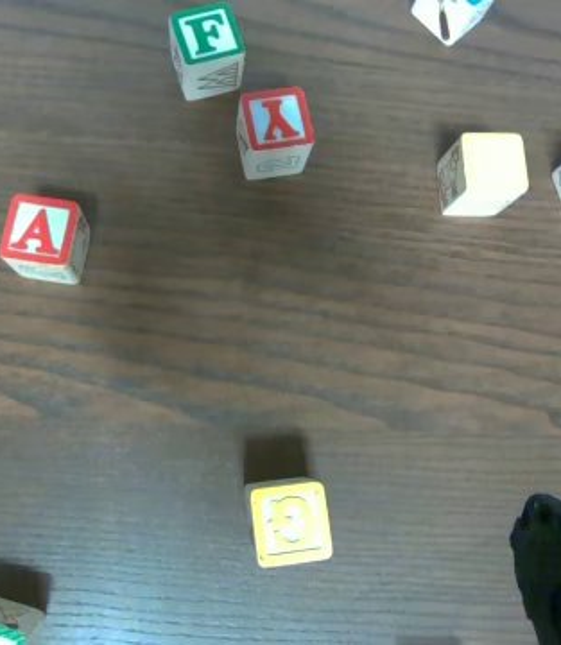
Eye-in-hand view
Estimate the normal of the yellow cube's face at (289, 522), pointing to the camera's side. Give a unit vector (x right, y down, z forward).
(0.15, -0.19, -0.97)
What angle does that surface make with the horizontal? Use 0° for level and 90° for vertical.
1 degree.
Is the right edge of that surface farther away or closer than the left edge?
Farther away.
